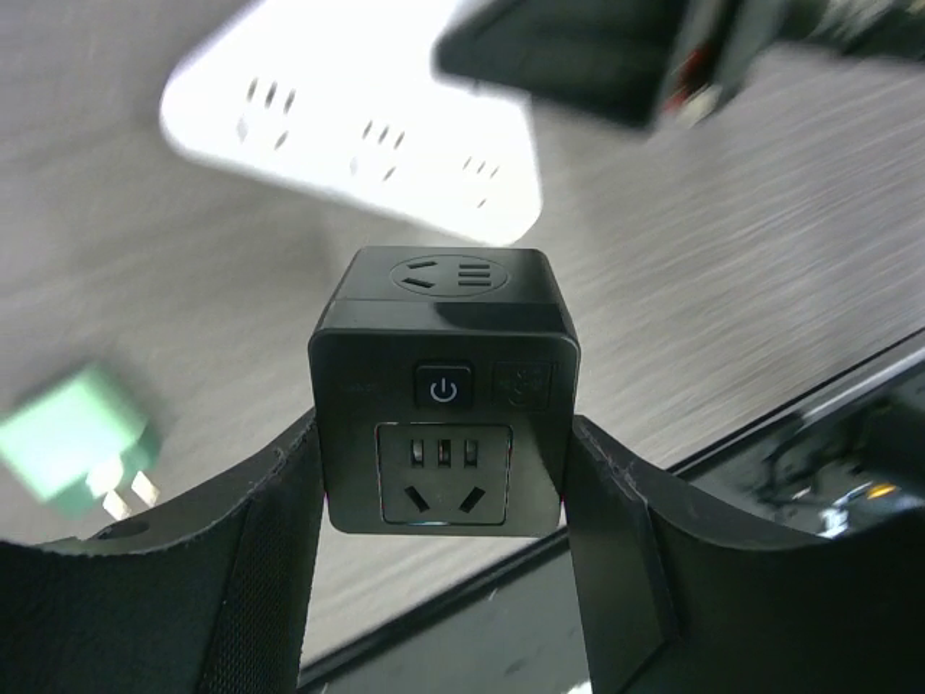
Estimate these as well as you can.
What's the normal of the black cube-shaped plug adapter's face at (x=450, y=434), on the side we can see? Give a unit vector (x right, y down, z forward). x=0.03, y=0.37, z=-0.93
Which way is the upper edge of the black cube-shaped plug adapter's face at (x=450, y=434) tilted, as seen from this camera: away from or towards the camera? towards
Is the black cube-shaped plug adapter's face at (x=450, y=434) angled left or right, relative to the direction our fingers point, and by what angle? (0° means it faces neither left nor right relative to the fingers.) right by 1°
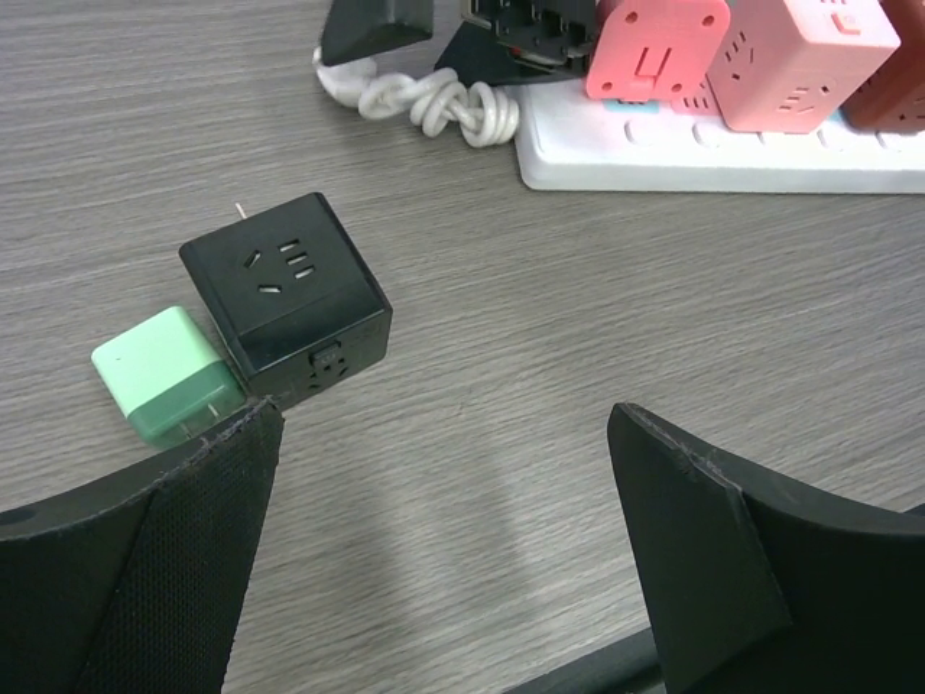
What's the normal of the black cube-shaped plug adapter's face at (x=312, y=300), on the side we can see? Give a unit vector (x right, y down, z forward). x=0.17, y=-0.34, z=-0.93
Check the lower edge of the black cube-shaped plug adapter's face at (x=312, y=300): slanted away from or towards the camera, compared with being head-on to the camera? towards
